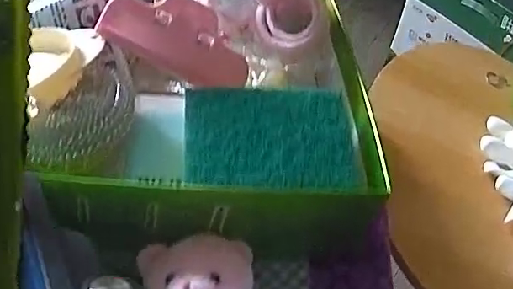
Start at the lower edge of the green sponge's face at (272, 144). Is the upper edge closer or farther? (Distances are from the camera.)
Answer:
Farther.
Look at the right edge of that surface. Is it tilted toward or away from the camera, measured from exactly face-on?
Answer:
Away from the camera.
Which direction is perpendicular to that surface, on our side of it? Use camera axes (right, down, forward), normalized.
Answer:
[0.17, -0.61, -0.77]
